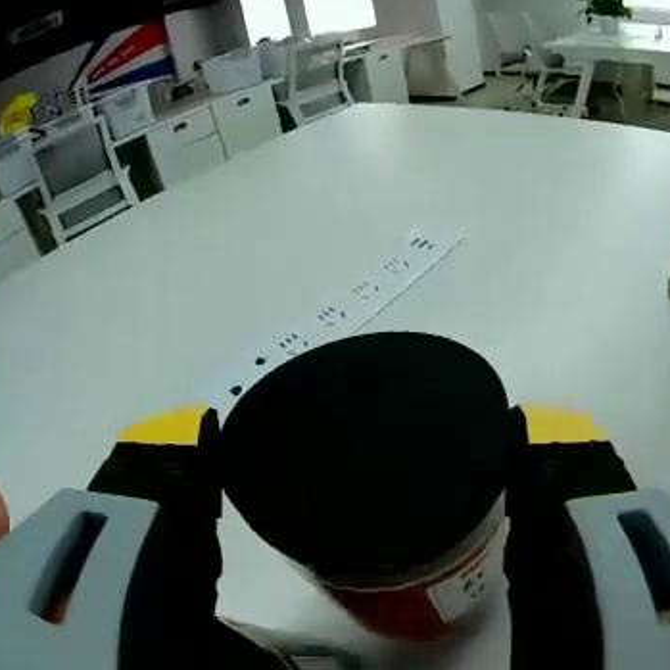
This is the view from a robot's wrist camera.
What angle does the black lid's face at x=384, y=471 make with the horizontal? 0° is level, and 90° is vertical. 9°
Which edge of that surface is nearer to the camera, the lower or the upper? Lower
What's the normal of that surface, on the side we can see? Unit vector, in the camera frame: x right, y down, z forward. x=-0.14, y=-0.63, z=-0.76
